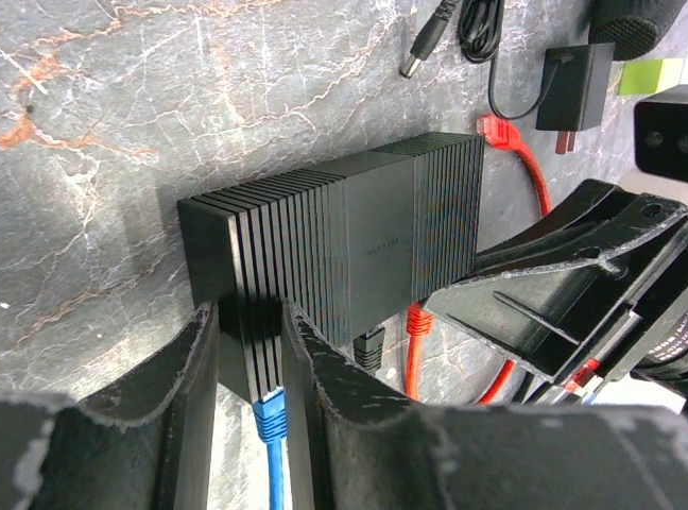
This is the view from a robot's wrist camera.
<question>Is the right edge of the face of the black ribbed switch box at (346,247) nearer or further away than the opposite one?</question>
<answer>further away</answer>
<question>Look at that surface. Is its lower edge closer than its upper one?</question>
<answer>no</answer>
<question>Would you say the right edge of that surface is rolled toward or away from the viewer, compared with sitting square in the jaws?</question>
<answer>away</answer>
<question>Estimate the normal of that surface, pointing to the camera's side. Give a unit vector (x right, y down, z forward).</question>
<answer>(0.74, 0.21, -0.64)</answer>
